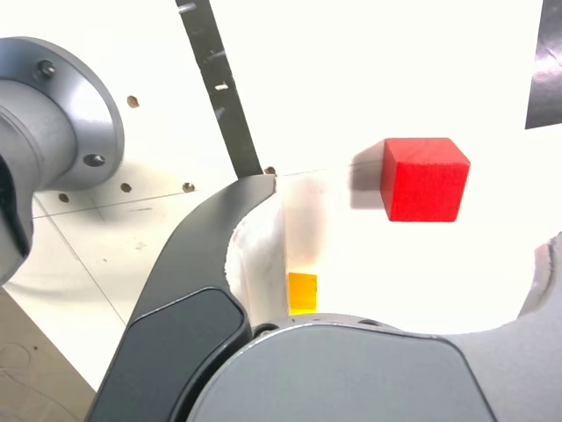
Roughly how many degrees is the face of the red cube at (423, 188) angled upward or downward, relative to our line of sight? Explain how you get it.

Normal (right, down, forward): (-0.14, 0.51, -0.85)
Result: down by 28 deg

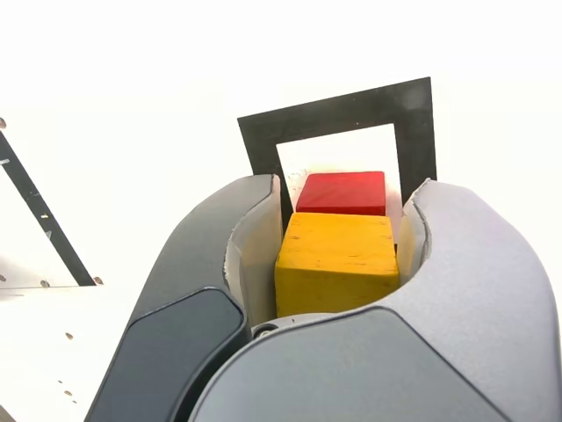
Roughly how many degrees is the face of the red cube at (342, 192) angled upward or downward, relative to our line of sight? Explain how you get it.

Normal (right, down, forward): (-0.14, -0.85, -0.50)
Result: up by 62 deg

